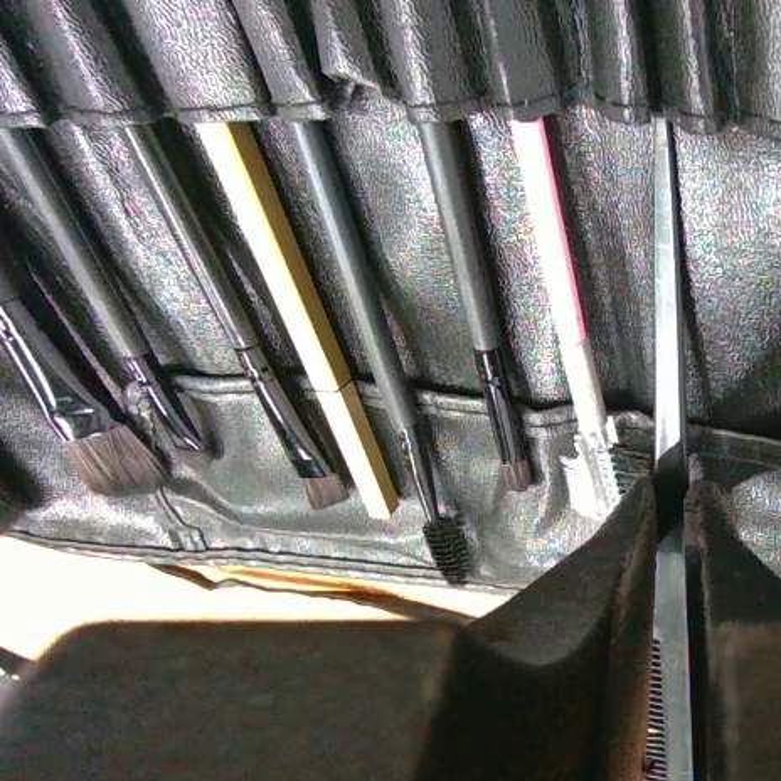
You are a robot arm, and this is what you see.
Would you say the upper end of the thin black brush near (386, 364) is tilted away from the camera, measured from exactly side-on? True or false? false
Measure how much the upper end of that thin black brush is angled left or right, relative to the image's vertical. left by 19 deg
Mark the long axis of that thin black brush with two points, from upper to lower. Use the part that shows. (304, 121) and (461, 584)
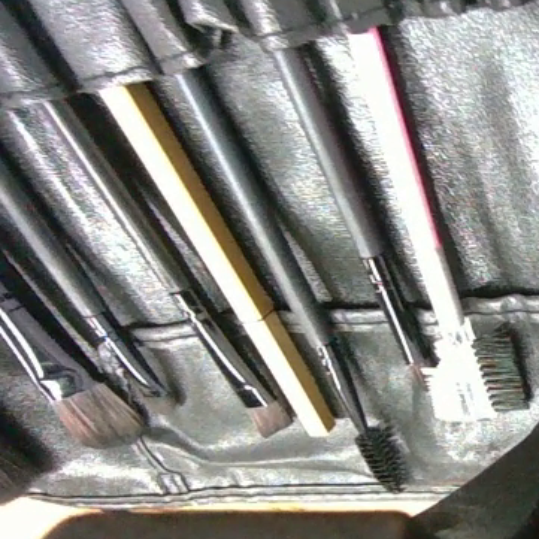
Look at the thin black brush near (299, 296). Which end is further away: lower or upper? lower
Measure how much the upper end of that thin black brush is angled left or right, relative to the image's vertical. left by 27 deg
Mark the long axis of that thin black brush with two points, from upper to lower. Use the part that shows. (184, 72) and (399, 490)
